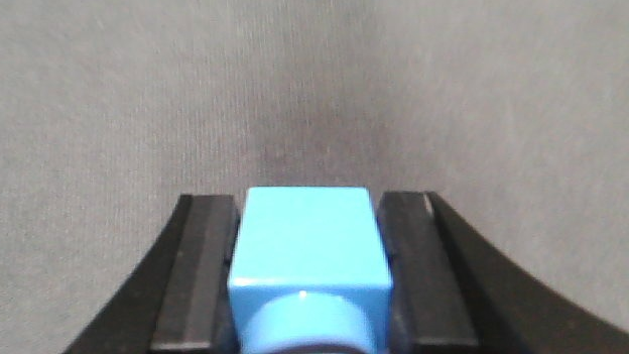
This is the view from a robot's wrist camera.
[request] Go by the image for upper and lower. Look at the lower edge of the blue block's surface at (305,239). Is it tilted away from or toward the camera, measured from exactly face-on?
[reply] toward
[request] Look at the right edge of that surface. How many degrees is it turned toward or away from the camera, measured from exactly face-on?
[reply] away by 3°
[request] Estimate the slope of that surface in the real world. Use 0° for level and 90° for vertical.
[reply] 47°
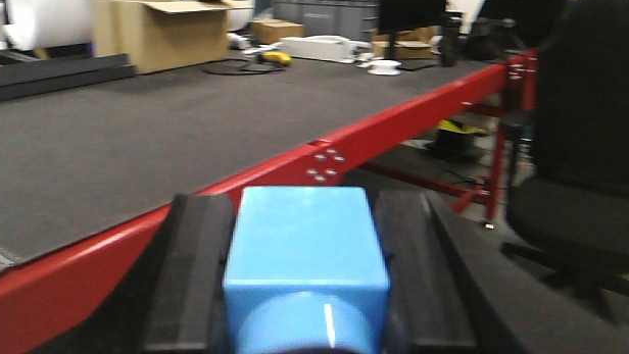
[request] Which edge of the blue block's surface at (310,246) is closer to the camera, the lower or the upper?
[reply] lower
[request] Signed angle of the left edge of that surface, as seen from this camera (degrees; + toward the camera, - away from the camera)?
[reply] 7
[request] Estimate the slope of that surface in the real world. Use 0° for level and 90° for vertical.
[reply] 5°
